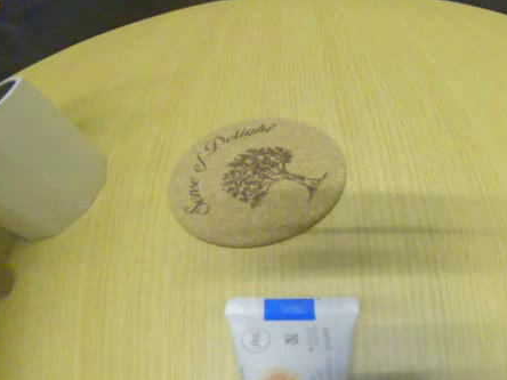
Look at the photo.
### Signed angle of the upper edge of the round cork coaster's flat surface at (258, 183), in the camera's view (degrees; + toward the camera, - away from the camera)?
-37

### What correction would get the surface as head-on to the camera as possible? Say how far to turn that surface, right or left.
Turn it 16 degrees right.

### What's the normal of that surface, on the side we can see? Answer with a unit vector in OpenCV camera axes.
x=-0.23, y=-0.56, z=-0.79

